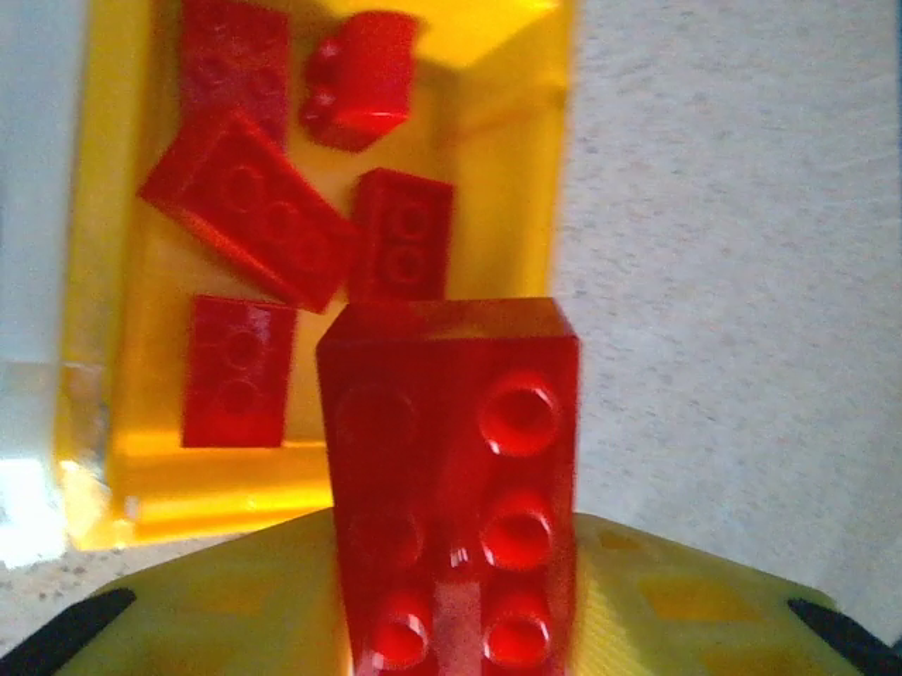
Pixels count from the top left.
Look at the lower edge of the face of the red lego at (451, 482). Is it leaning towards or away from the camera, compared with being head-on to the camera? away
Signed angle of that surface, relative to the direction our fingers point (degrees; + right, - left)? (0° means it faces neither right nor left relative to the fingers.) 4
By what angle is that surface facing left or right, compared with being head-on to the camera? right by 3°
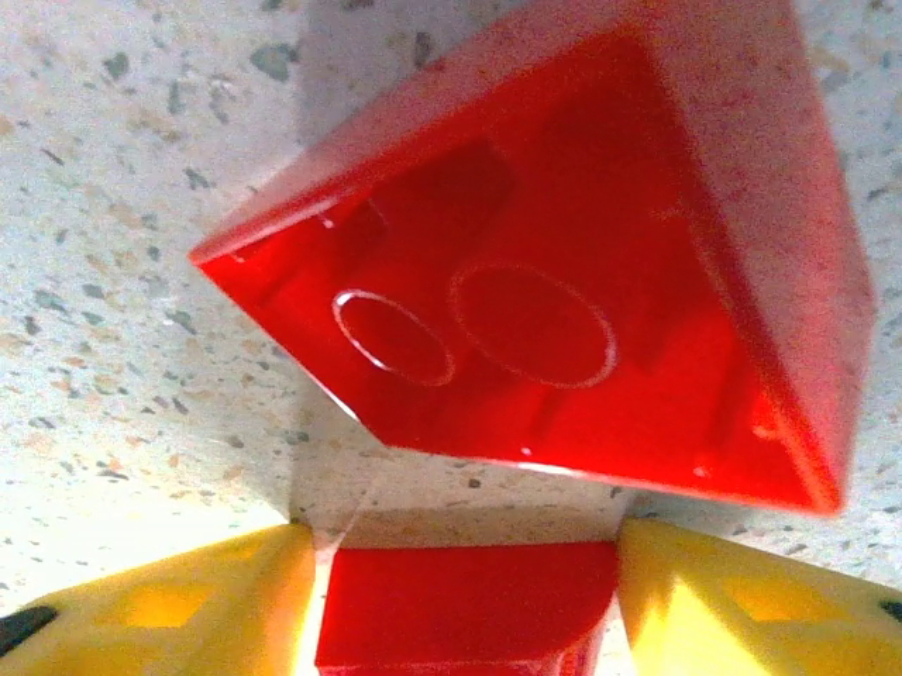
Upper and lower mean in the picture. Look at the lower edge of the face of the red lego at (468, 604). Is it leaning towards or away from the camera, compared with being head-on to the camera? towards
